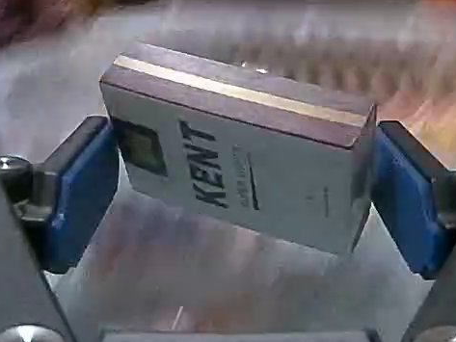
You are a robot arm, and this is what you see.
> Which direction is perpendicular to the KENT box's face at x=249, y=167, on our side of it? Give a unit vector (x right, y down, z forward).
[-0.39, 0.67, -0.63]
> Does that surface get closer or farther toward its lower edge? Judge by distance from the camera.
Farther.
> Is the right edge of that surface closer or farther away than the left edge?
Closer.
